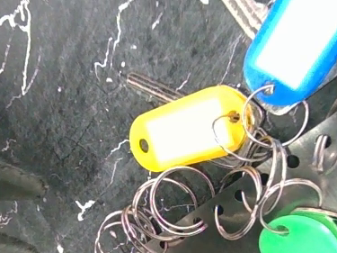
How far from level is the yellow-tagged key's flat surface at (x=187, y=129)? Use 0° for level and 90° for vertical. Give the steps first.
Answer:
Normal (right, down, forward): [-0.60, 0.06, -0.80]
Up: [-0.56, 0.13, -0.82]
Result: 5°
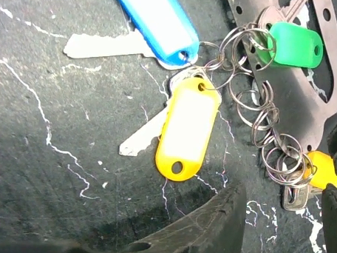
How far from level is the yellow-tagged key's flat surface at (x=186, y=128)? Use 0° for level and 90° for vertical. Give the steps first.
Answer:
Normal (right, down, forward): [0.30, -0.01, -0.95]
Up: [0.35, -0.02, -0.94]
Result: 3°
